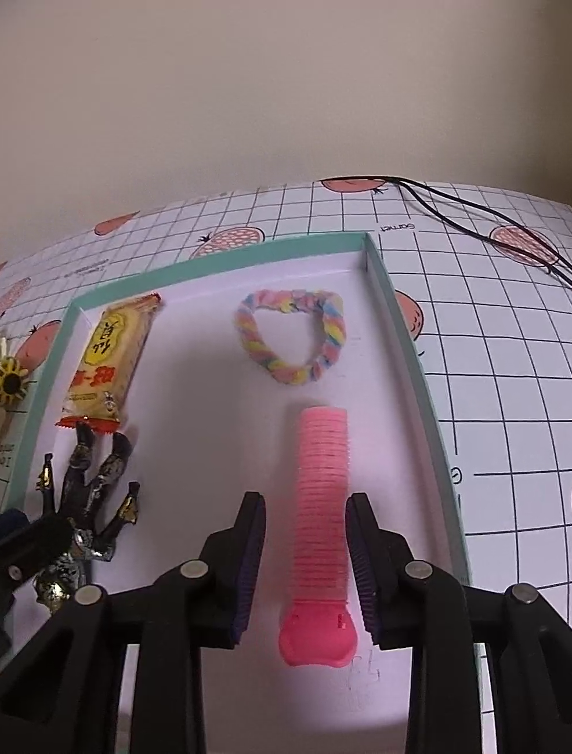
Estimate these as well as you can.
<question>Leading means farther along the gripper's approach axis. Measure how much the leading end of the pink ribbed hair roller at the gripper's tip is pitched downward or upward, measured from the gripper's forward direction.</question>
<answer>41 degrees upward.</answer>
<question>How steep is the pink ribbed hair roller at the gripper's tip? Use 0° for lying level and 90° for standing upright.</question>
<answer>5 degrees.</answer>
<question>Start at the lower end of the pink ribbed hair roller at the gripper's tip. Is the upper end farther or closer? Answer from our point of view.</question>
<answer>Farther.</answer>
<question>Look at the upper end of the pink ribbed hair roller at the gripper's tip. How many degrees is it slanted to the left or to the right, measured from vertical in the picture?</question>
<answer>2 degrees to the right.</answer>
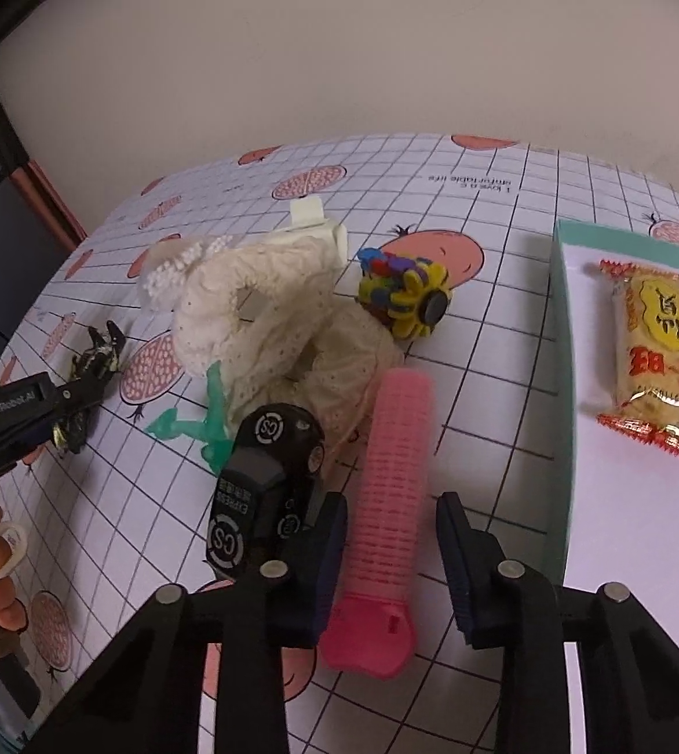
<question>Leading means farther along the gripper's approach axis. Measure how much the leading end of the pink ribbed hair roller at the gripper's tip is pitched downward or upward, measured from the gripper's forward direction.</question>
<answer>52 degrees upward.</answer>
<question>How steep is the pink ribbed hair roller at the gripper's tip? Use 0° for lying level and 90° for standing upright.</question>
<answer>2 degrees.</answer>
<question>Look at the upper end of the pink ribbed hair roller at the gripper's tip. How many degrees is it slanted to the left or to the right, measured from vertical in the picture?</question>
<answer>9 degrees to the right.</answer>
